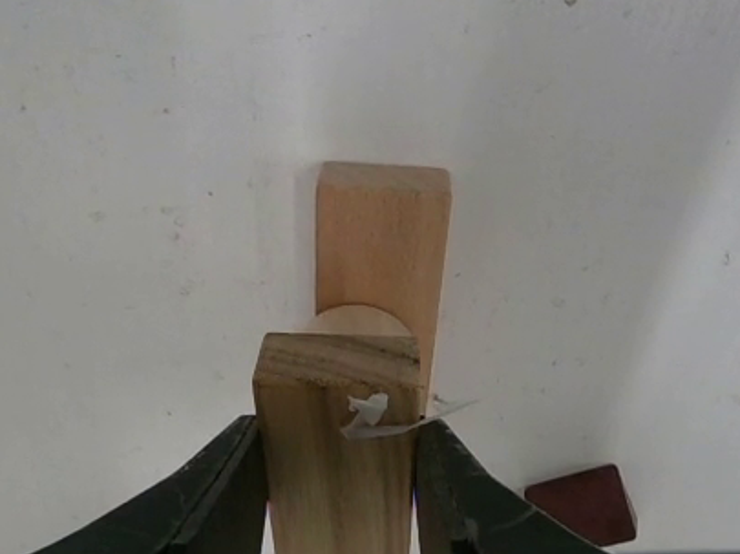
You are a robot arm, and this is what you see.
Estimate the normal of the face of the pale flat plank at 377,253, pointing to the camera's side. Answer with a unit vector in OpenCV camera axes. x=-0.06, y=0.47, z=-0.88
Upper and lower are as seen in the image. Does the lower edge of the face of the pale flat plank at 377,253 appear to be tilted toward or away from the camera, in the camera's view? away
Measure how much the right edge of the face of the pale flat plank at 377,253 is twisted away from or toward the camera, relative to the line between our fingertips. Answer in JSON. {"direction": "toward", "degrees": 3}
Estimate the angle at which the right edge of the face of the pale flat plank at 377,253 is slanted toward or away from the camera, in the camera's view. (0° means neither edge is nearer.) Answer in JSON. {"direction": "toward", "degrees": 3}
